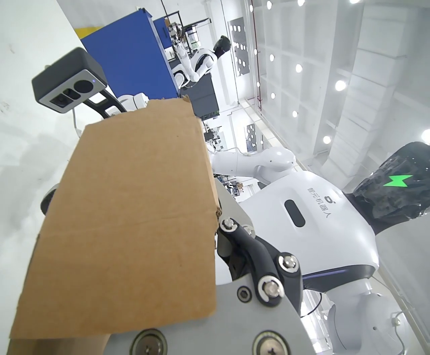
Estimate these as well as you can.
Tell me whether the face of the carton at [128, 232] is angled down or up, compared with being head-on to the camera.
Up

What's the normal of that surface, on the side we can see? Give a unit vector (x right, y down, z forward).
x=0.06, y=-0.59, z=-0.80

